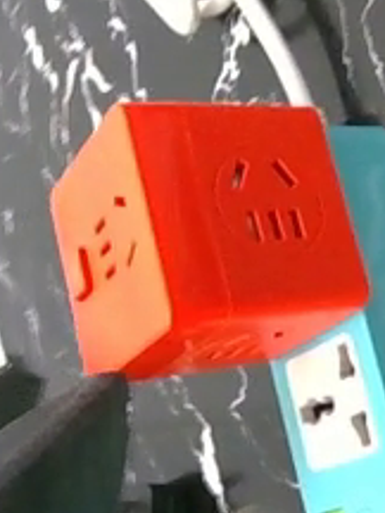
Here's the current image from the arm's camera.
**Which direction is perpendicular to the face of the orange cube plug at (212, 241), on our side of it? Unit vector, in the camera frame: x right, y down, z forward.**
[0.37, -0.32, -0.87]

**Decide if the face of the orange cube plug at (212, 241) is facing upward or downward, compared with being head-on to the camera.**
Up

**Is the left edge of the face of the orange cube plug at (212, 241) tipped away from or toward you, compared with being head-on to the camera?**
Toward

